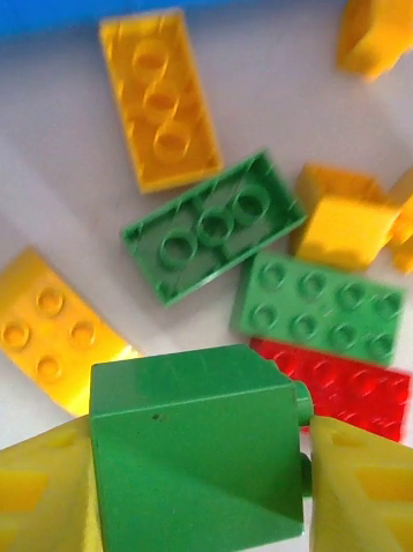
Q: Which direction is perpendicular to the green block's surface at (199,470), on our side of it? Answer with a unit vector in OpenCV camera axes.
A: (0.18, 0.04, -0.98)
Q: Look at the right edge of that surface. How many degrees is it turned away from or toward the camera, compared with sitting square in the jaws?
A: Away by 10 degrees.
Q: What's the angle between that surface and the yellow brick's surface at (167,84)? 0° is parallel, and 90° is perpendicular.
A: 7 degrees.
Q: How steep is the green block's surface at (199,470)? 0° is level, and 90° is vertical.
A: 7 degrees.
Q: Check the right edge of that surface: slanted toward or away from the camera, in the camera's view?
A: Away.
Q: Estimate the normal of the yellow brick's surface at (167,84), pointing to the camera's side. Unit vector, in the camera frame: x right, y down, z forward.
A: (0.14, -0.07, -0.99)
